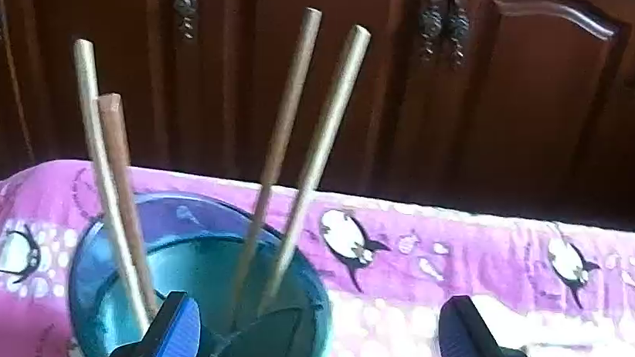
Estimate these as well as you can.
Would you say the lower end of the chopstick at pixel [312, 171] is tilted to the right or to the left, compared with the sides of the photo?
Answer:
Left.
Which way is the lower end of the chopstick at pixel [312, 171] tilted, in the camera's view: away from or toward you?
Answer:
Away.
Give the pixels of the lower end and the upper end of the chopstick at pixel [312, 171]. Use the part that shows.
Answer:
[262, 316] and [363, 27]
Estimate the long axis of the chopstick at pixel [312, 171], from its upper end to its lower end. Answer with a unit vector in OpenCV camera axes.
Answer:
[-0.32, 0.92, 0.21]
